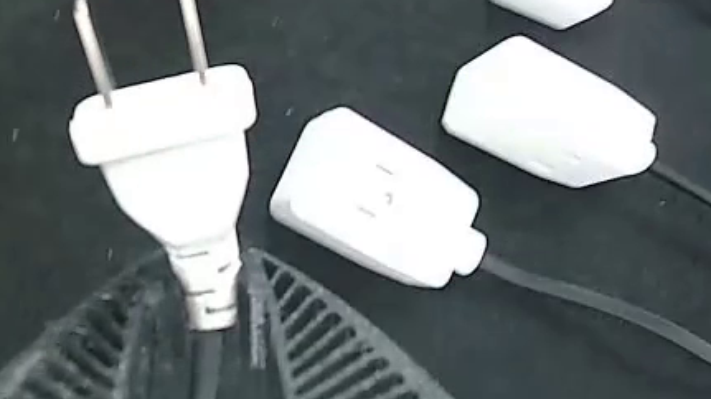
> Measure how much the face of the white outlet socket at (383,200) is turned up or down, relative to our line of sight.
Up by 2°
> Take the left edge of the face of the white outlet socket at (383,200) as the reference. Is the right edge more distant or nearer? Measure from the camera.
More distant
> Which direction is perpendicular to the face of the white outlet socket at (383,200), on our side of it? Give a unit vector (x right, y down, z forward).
[0.39, -0.03, -0.92]
